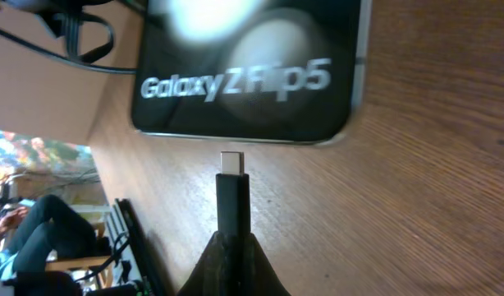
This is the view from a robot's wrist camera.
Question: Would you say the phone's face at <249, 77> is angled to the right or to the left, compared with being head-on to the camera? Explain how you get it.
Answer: Normal (right, down, forward): (-0.49, -0.08, -0.87)
Result: left

